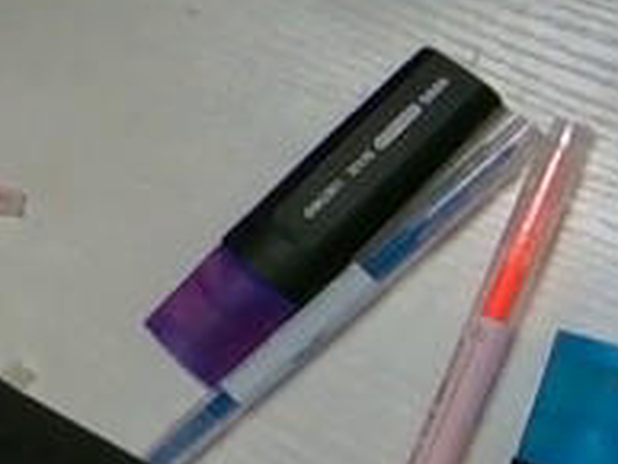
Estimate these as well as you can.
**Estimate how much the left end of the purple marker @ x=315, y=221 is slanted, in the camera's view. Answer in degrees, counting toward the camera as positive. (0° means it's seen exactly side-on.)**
-3

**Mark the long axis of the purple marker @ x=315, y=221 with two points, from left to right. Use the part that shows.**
x=170, y=353 and x=473, y=77

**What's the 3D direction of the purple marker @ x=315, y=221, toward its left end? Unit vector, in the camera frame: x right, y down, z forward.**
(-0.70, 0.71, 0.05)

